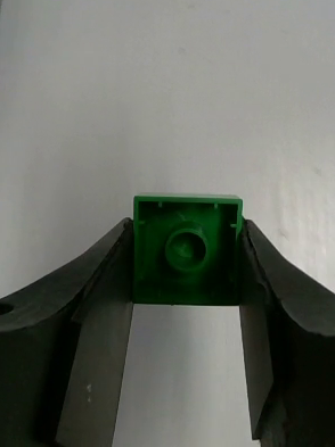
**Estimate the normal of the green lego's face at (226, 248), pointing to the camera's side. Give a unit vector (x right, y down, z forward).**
x=0.03, y=-0.14, z=-0.99

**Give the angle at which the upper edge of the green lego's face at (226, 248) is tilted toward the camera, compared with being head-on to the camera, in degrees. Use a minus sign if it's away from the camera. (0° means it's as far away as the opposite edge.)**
-5

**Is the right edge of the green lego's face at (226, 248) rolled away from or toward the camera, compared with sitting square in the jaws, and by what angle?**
7° away.

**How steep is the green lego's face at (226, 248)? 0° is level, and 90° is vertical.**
9°.

